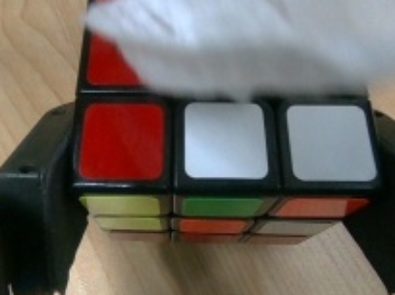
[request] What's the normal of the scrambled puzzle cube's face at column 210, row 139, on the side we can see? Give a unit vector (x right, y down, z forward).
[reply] [0.05, -0.31, -0.95]
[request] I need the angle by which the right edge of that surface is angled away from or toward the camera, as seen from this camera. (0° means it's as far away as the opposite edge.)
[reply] 5 degrees away.
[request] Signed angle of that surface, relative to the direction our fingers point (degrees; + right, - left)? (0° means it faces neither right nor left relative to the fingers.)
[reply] -2
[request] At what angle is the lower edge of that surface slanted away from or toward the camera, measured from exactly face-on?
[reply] 19 degrees toward.
